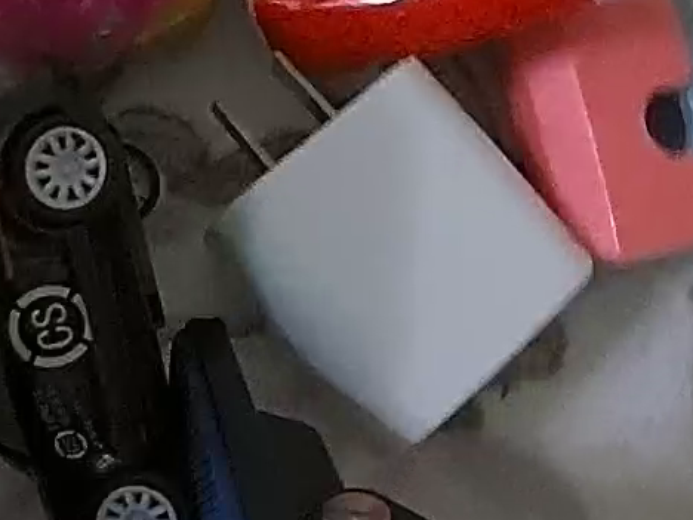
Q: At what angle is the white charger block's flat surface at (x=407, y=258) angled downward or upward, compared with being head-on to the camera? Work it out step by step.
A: Normal (right, down, forward): x=0.17, y=-0.15, z=-0.97
Result: 9 deg up.
